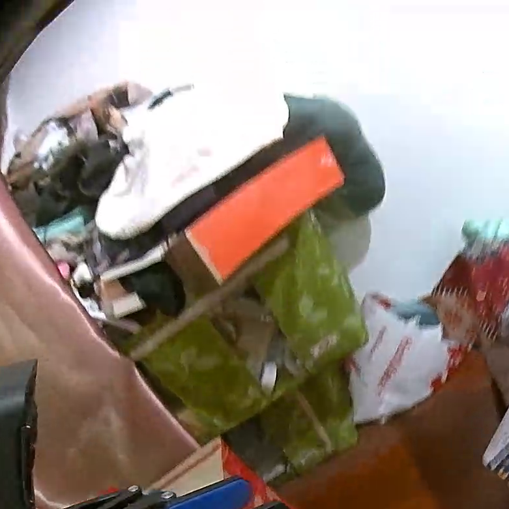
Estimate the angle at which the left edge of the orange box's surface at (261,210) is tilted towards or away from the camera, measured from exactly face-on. 28° towards the camera
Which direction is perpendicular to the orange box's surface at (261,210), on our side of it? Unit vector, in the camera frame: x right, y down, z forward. (0.44, -0.09, -0.89)
